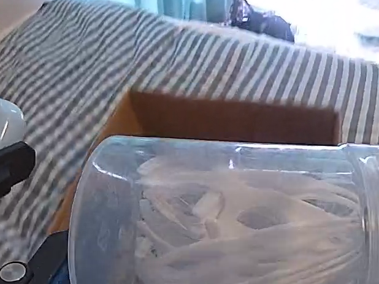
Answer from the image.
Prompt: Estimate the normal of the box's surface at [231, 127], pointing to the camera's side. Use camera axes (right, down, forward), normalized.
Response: [-0.31, 0.71, -0.64]

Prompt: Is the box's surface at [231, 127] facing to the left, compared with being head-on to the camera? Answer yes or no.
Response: Yes

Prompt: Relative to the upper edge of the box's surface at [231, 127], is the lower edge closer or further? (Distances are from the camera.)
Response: Further

